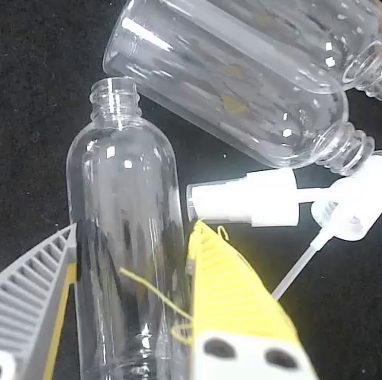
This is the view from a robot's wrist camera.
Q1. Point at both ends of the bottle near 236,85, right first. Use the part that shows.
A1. 360,166 and 122,10

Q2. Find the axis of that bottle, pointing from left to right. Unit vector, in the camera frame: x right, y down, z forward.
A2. (0.82, 0.51, 0.27)

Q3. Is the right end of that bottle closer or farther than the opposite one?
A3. farther

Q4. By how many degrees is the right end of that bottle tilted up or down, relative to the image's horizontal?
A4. down by 33 deg

